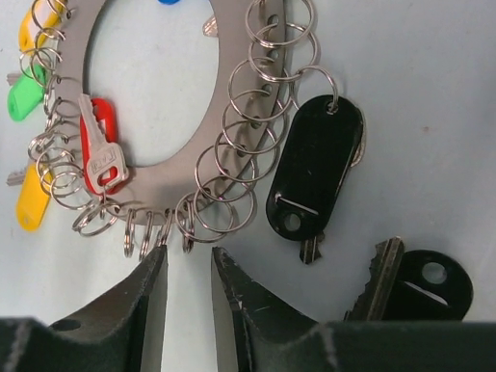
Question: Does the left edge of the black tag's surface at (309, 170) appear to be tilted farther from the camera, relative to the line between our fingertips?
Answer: yes

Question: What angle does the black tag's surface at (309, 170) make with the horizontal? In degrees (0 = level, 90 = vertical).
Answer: 1 degree

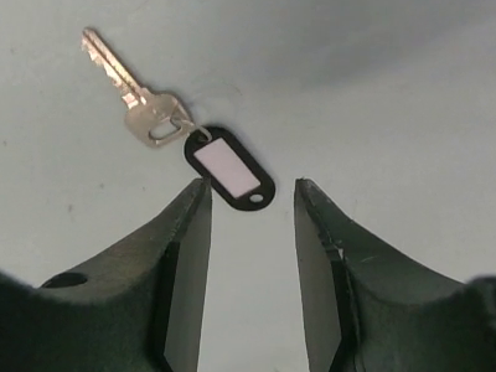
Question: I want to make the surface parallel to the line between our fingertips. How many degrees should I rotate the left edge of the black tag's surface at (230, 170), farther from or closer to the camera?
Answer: turn it farther from the camera by 3 degrees

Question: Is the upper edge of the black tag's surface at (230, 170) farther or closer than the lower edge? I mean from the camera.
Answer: closer

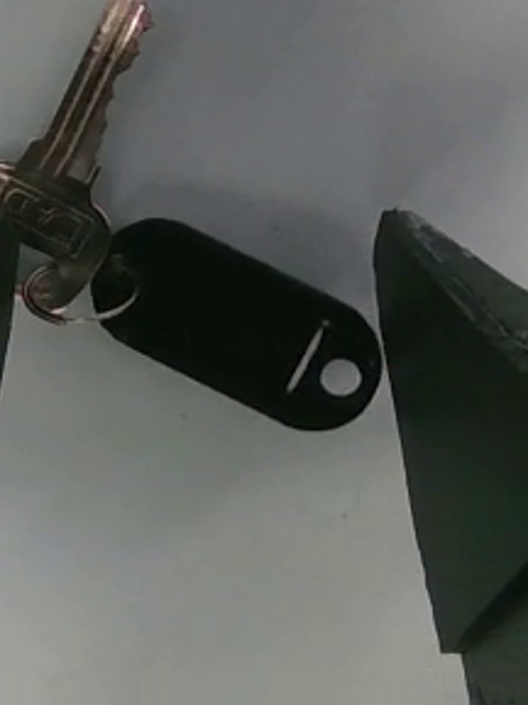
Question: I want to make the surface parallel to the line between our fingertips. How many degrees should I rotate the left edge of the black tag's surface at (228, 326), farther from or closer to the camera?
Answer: turn it farther from the camera by 5 degrees

